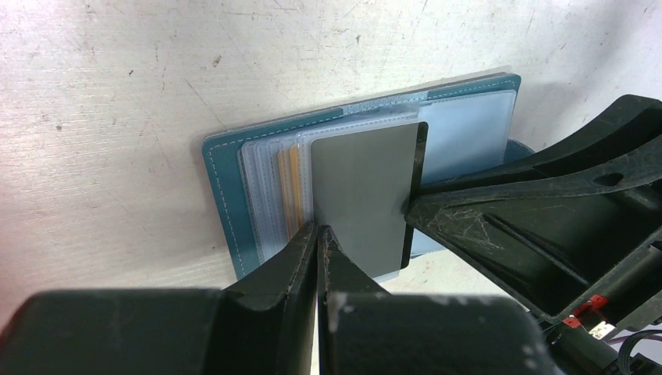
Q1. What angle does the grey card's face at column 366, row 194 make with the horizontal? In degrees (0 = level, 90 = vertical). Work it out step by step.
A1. Normal (right, down, forward): x=0.36, y=0.42, z=-0.83
Up: x=0.44, y=0.46, z=-0.77
Result: 6°

